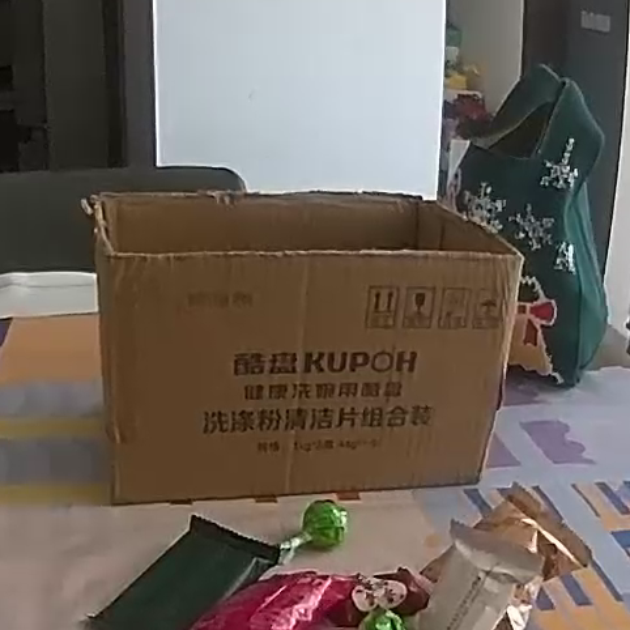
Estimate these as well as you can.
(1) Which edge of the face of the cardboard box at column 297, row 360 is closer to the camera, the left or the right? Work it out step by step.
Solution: Normal (right, down, forward): (0.24, 0.37, -0.90)
Result: left
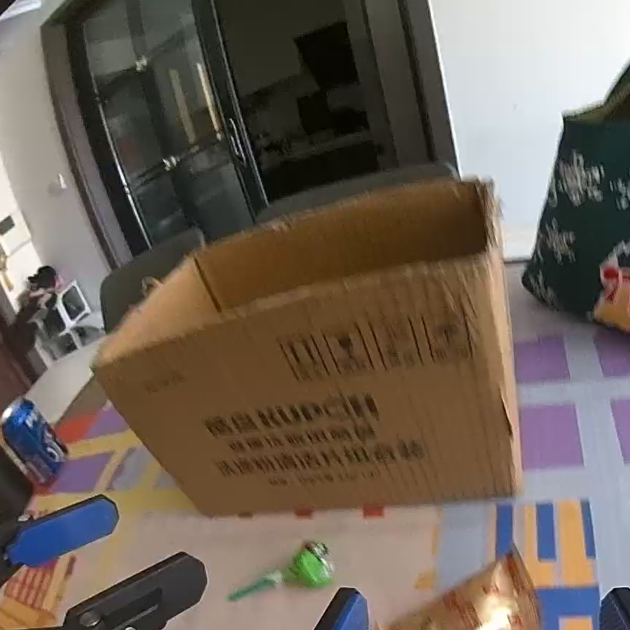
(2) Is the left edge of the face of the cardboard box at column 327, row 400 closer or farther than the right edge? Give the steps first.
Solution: Normal (right, down, forward): (-0.28, 0.53, -0.80)
Result: farther
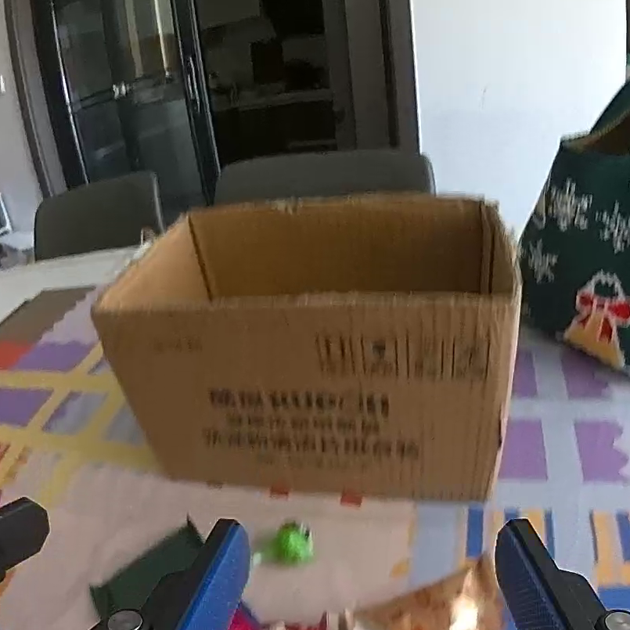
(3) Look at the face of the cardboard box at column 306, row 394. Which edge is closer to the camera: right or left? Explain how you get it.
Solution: Normal (right, down, forward): (-0.23, 0.55, -0.81)
Result: right
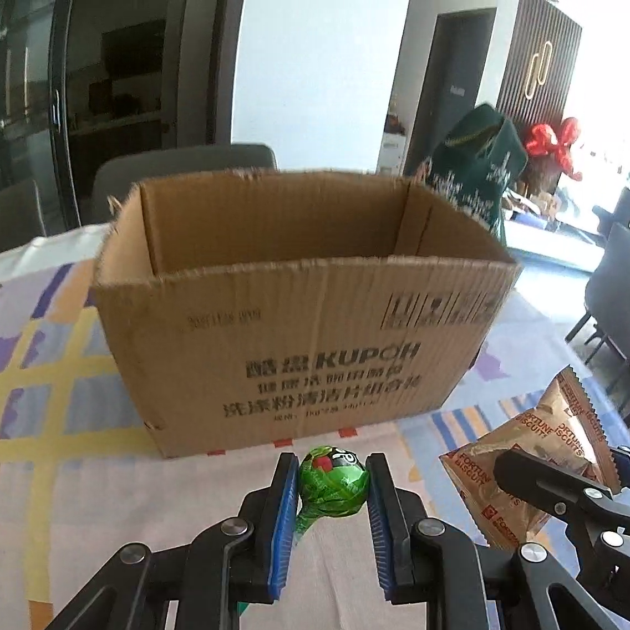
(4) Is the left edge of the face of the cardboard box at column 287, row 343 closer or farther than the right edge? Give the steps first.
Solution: Normal (right, down, forward): (0.25, 0.64, -0.72)
Result: closer
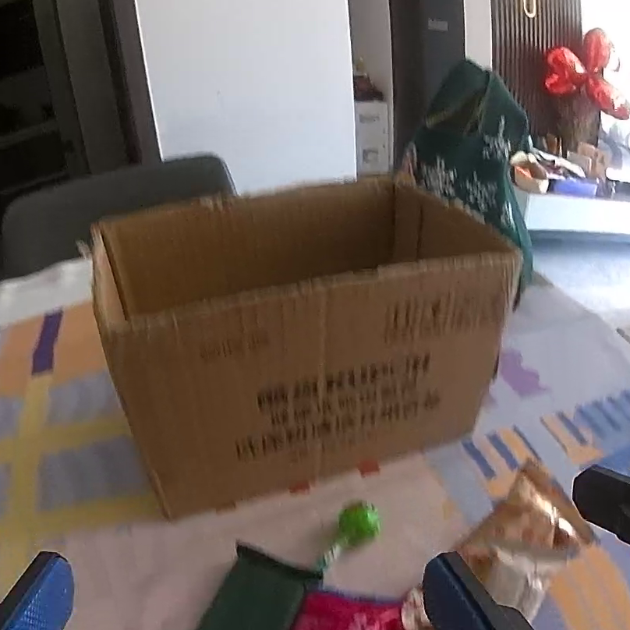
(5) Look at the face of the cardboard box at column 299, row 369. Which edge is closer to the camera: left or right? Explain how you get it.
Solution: Normal (right, down, forward): (0.35, 0.52, -0.78)
Result: left
